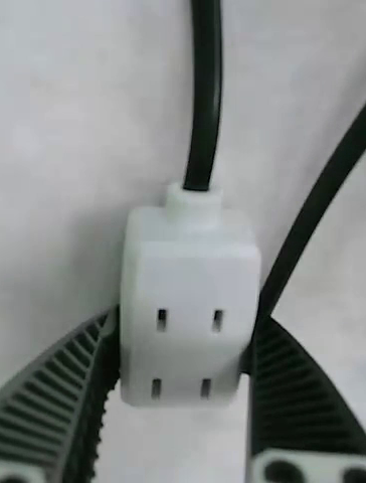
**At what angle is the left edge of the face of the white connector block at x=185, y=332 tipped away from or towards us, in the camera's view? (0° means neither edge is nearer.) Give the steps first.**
Normal (right, down, forward): (0.07, 0.46, -0.88)
Result: Towards us by 5 deg

